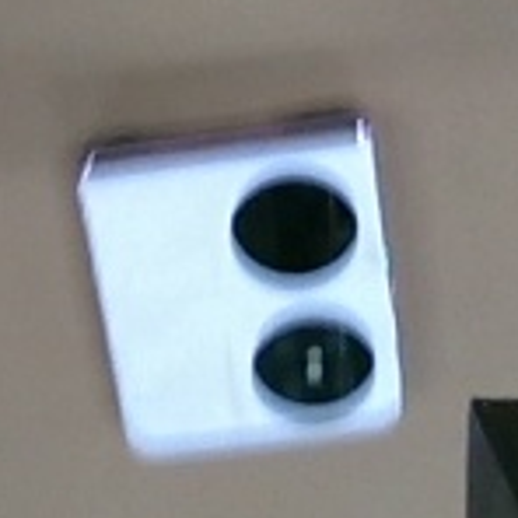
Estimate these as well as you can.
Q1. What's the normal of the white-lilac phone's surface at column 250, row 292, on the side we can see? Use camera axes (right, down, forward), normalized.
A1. x=0.03, y=0.47, z=-0.88

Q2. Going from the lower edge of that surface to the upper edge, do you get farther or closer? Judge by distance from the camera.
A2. Closer.

